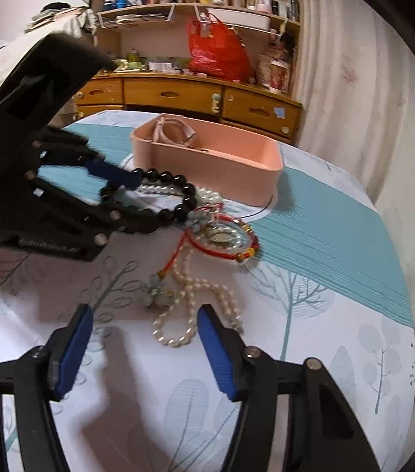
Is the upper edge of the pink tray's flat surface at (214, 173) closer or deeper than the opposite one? Closer.
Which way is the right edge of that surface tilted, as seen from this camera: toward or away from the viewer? Toward.
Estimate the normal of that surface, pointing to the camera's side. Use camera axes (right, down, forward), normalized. x=-0.21, y=0.66, z=-0.72
